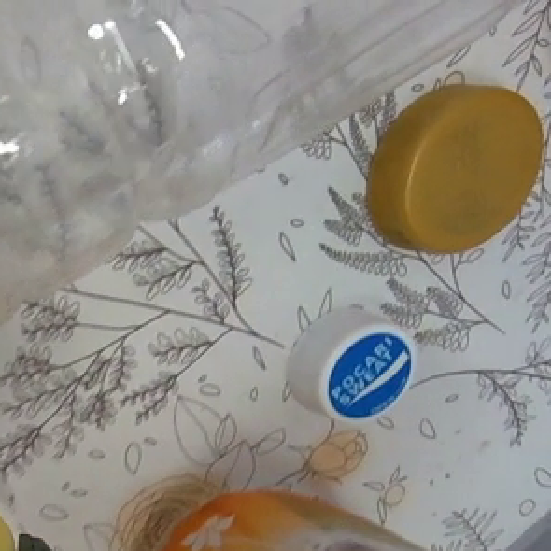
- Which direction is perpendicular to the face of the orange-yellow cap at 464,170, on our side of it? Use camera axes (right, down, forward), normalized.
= x=0.51, y=0.21, z=-0.83
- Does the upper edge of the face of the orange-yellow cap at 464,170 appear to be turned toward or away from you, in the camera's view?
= Toward.
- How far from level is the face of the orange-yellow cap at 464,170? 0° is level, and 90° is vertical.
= 2 degrees.
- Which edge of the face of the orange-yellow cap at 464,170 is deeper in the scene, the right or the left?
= Right.
